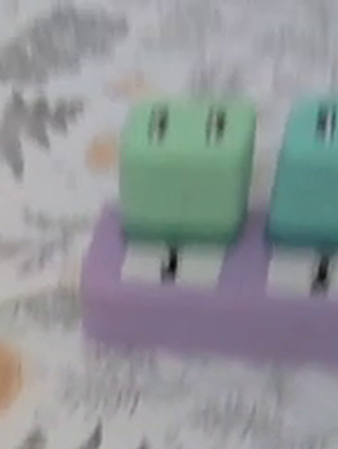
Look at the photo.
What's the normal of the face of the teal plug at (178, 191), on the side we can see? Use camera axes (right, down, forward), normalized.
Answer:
[-0.12, 0.68, -0.72]
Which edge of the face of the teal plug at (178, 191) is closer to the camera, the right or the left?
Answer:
the right edge
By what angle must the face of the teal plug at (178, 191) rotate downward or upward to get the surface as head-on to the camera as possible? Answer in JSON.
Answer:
{"turn": "up", "degrees": 42}
